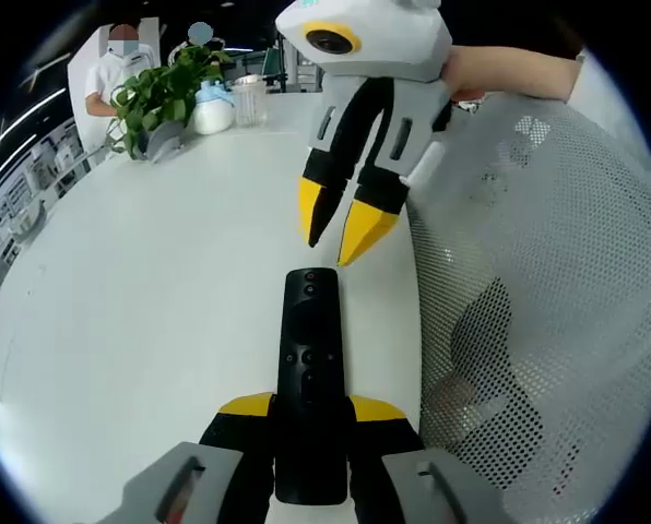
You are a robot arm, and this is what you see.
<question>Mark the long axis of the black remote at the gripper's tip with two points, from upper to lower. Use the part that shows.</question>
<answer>(309, 269) and (314, 504)</answer>
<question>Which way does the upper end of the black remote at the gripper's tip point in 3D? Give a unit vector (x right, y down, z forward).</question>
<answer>(-0.06, -0.72, 0.69)</answer>
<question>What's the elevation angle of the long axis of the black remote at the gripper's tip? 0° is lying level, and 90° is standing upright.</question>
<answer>2 degrees.</answer>
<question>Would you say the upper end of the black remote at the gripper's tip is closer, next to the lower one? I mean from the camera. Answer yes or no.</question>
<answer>No.</answer>
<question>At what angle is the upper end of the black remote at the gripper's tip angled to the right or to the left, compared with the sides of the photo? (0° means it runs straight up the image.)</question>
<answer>1 degree left.</answer>
